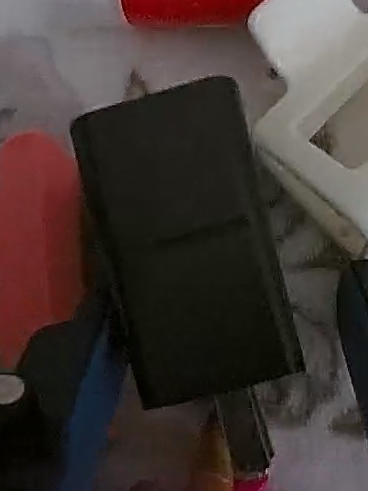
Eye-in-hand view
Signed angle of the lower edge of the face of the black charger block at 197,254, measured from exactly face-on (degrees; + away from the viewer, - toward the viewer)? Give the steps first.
Normal (right, down, forward): [-0.06, -0.04, -1.00]
Result: -2
